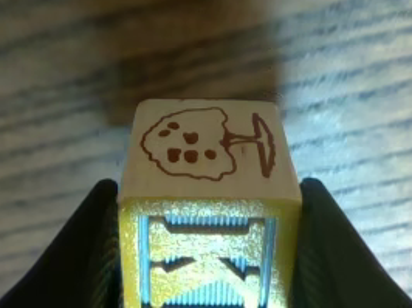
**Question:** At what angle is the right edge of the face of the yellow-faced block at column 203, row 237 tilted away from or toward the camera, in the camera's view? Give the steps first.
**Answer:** Normal (right, down, forward): (0.01, 0.54, -0.84)
Result: 0 deg

